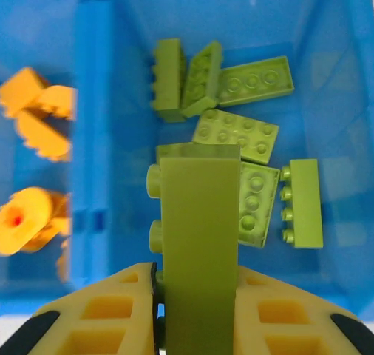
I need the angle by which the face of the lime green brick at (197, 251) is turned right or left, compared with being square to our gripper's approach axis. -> left by 3°
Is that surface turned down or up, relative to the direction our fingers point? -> up
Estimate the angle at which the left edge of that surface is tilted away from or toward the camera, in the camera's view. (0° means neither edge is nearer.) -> away from the camera by 2°
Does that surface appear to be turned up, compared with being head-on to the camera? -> no
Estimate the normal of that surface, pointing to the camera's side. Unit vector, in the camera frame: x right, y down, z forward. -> [-0.07, 0.22, -0.97]
